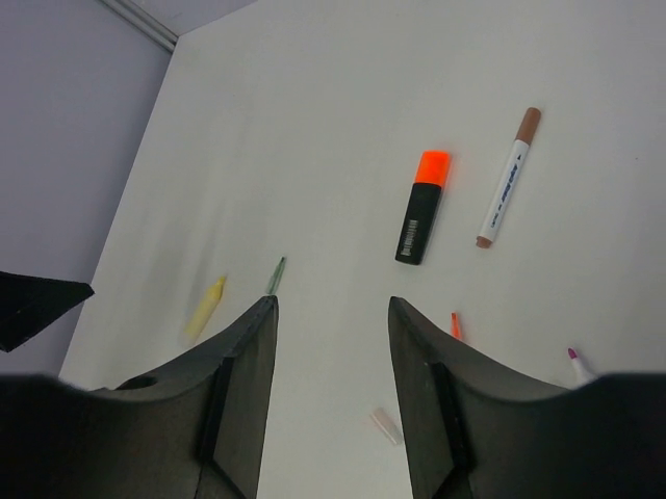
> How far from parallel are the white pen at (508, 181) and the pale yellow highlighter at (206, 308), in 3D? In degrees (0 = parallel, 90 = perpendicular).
13 degrees
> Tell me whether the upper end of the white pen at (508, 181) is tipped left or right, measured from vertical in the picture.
Right
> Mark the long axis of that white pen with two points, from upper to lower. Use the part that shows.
(536, 108) and (482, 248)
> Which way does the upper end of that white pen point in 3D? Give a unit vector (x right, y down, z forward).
(0.37, -0.93, 0.04)
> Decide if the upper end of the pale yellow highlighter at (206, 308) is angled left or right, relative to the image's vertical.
Right
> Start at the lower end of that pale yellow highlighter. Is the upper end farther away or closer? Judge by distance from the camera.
Closer
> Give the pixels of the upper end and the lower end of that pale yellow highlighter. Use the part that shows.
(224, 276) and (187, 341)
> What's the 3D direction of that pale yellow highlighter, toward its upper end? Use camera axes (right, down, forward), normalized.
(0.51, -0.85, -0.12)
